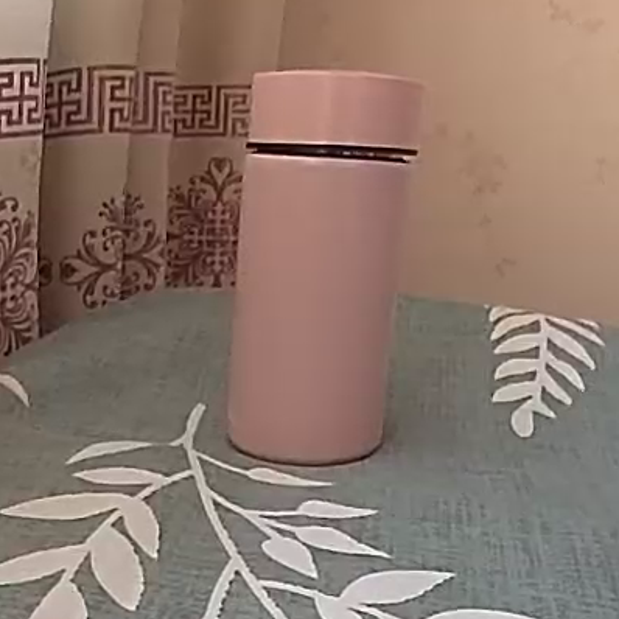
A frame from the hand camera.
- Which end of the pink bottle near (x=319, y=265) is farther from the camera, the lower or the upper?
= The lower end.
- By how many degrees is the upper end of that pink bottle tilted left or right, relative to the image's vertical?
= Right by 6°.
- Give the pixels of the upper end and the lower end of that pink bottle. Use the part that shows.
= (x=344, y=69) and (x=300, y=466)
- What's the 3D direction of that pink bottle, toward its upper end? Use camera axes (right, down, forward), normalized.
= [0.08, -0.97, -0.21]
